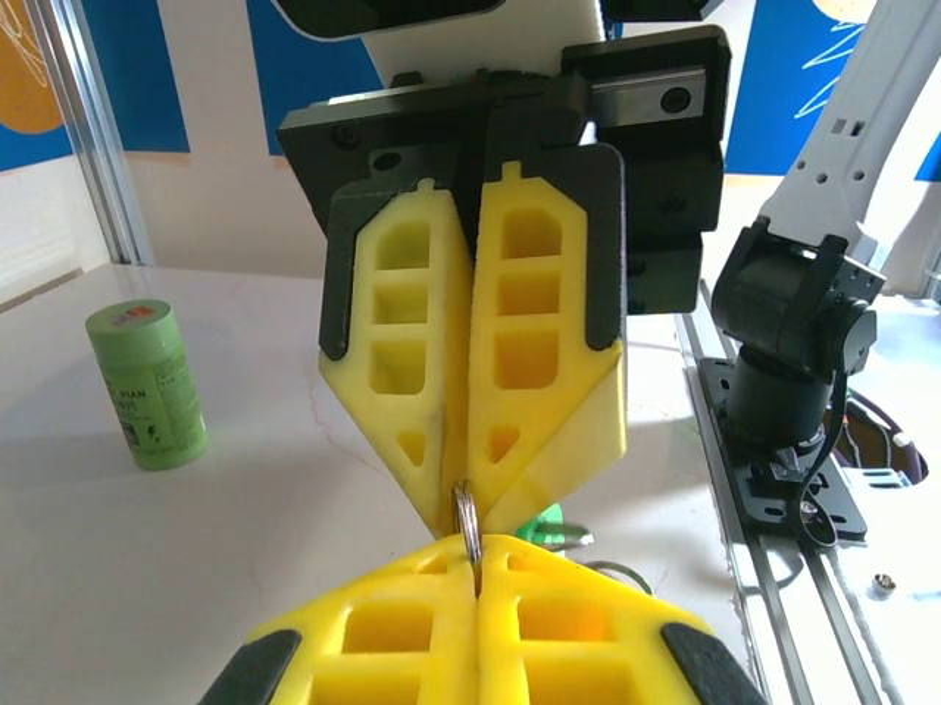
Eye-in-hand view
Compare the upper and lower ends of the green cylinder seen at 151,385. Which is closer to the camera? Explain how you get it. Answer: Ends: upper 128,301; lower 173,467
Axis, lower to upper (right, down, forward): [0.02, -0.89, -0.46]
Result: the upper end
